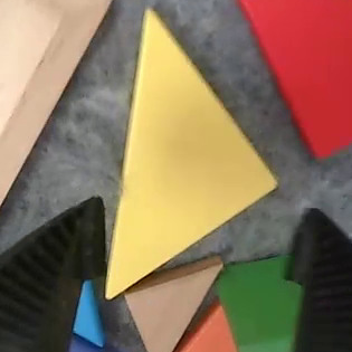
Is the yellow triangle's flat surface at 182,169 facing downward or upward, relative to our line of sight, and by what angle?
down by 20 deg

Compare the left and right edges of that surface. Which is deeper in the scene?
right

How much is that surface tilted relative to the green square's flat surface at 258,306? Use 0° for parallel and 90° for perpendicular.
68 deg

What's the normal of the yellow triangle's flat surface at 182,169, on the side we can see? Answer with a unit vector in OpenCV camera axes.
[0.12, 0.35, -0.93]

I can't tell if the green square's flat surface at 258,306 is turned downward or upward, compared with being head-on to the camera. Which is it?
up

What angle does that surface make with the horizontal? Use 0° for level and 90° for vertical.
69 deg

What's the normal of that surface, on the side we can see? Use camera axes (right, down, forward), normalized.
[-0.19, -0.70, -0.69]

